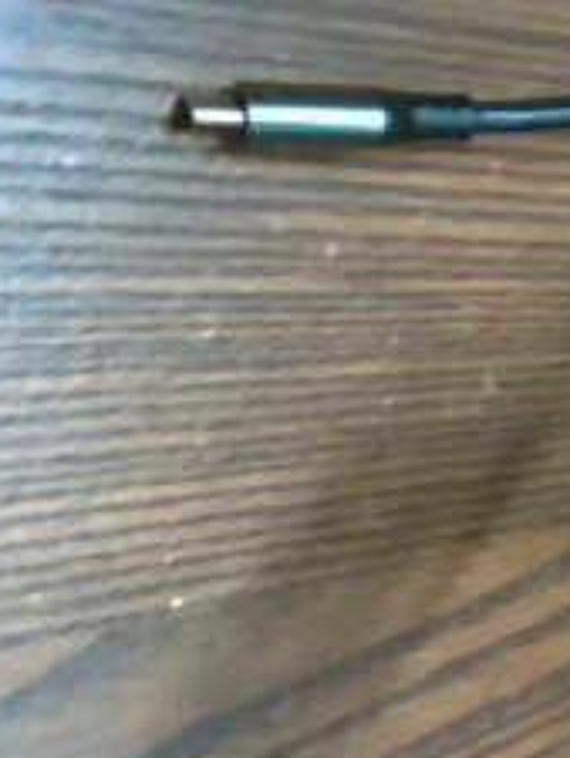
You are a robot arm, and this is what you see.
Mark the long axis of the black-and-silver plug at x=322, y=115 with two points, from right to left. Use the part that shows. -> x=470, y=118 and x=169, y=112
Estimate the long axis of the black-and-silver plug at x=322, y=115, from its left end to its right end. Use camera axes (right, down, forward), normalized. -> (0.90, -0.13, 0.41)
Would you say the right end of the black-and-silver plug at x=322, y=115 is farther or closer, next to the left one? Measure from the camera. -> Farther.
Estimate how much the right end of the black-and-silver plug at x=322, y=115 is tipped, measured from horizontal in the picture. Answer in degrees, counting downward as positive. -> 1
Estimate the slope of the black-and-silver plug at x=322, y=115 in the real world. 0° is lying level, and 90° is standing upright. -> 2°.
